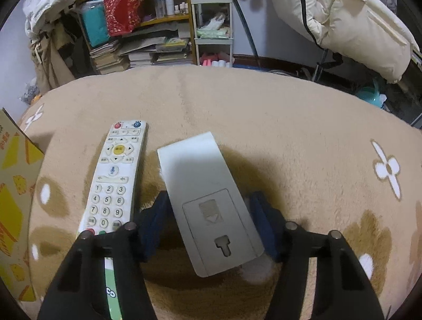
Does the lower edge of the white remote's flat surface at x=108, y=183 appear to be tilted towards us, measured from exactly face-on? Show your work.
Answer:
Normal (right, down, forward): (0.07, -0.54, -0.84)
Result: Yes
